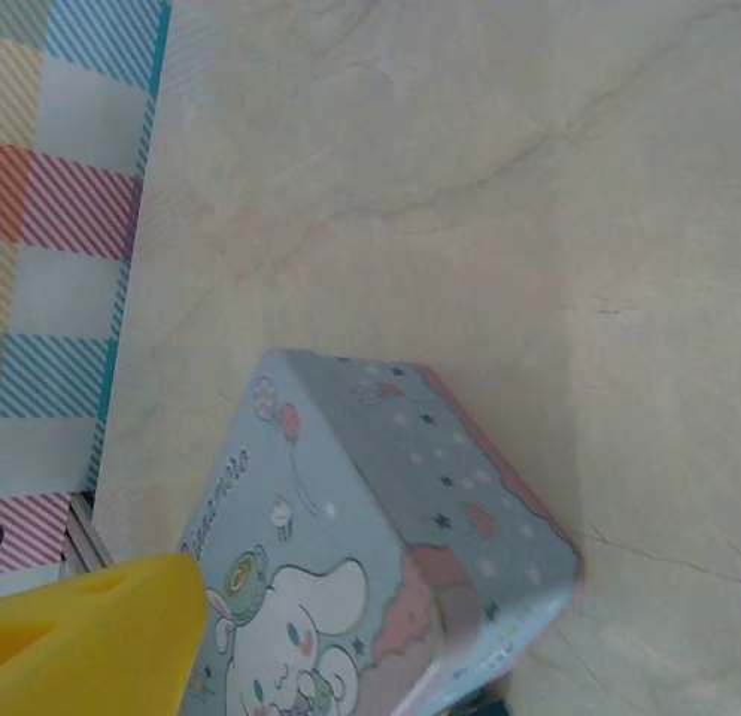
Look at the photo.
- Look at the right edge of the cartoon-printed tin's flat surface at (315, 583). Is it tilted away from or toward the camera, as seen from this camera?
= toward
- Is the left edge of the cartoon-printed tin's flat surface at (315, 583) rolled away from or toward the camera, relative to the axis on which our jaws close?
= away
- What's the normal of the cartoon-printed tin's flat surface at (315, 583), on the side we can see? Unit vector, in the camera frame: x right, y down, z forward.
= x=-0.77, y=-0.05, z=-0.64
